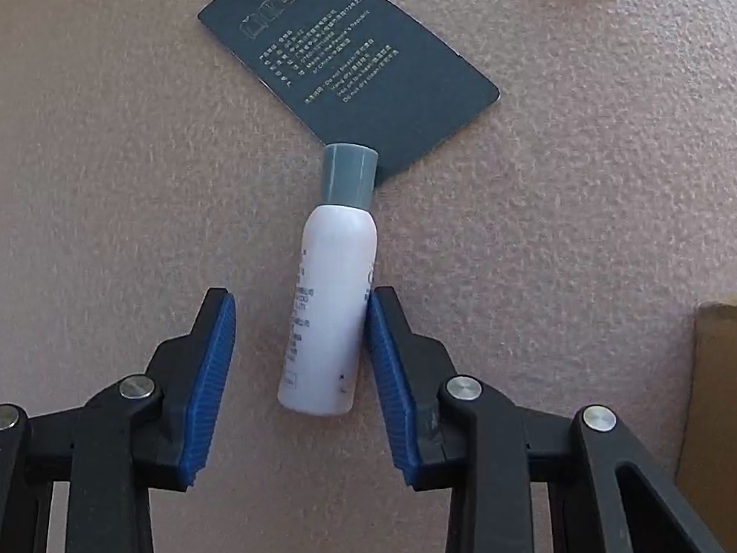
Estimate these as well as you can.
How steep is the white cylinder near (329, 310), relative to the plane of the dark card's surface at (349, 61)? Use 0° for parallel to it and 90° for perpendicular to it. 2°.
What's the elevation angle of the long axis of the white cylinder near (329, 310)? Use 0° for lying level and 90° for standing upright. 2°.
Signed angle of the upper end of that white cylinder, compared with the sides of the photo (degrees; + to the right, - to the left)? 9
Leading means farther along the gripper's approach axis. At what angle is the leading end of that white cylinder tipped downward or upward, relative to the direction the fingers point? 68° up.
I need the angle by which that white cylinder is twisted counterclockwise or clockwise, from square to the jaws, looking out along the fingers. 9° CW.
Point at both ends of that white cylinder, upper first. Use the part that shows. (344, 206) and (312, 414)
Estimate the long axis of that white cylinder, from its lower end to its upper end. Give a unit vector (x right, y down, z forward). x=0.14, y=-0.99, z=-0.05
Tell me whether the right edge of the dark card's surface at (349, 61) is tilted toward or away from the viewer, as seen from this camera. Toward.
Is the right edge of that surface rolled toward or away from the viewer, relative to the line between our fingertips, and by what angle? 16° toward.
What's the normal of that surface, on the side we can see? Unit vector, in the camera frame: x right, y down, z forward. x=-0.12, y=0.00, z=-0.99
